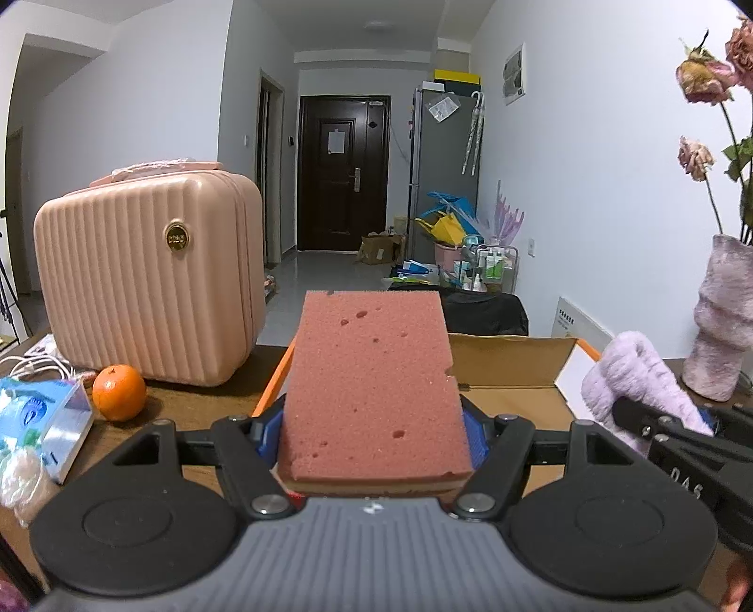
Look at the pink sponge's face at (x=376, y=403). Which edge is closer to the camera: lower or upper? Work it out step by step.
Normal (right, down, forward): [0.02, -0.72, -0.69]
Result: Lower.

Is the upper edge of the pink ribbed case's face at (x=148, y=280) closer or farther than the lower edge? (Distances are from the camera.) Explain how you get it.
Normal (right, down, forward): [0.01, 0.34, -0.94]
Result: Closer.

